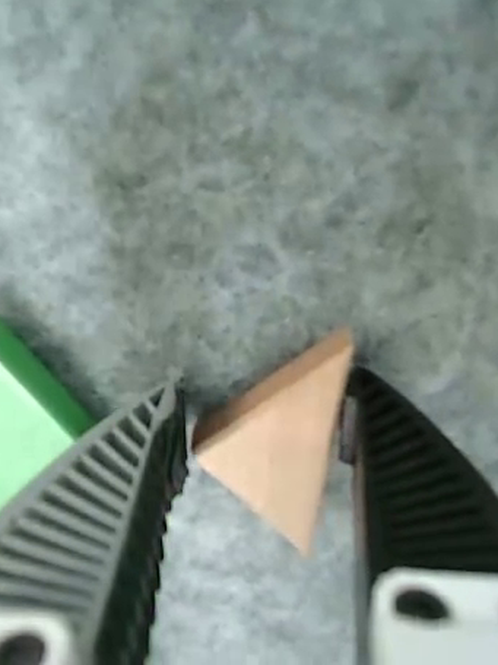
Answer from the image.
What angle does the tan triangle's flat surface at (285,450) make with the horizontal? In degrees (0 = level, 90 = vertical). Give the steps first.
Normal (right, down, forward): x=0.07, y=0.45, z=-0.89
Up: x=0.04, y=0.54, z=-0.84
Result: 6°
